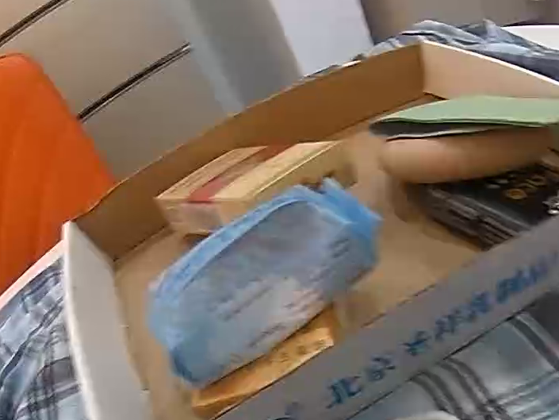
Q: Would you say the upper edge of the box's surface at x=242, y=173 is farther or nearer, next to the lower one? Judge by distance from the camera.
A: farther
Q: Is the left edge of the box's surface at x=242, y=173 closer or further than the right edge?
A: further
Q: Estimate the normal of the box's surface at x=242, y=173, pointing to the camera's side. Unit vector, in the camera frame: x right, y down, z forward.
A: (-0.36, -0.85, -0.37)
